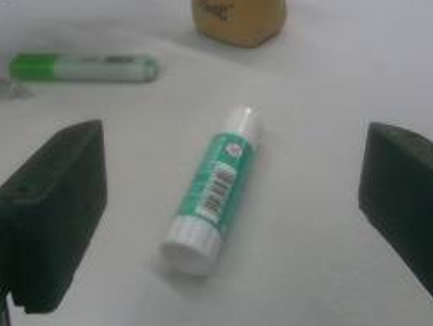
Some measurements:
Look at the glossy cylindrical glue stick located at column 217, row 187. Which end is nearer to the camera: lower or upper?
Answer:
Lower
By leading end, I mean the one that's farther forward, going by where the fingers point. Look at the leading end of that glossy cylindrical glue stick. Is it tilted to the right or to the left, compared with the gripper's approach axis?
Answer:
Right
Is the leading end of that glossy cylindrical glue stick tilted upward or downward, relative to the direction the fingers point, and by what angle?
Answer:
25° up
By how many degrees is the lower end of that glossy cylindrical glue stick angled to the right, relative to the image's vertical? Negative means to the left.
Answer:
-22
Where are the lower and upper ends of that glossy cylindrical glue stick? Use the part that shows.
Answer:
column 183, row 271 and column 249, row 108
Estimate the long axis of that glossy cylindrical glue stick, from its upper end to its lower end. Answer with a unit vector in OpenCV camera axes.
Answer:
x=-0.31, y=0.72, z=-0.63
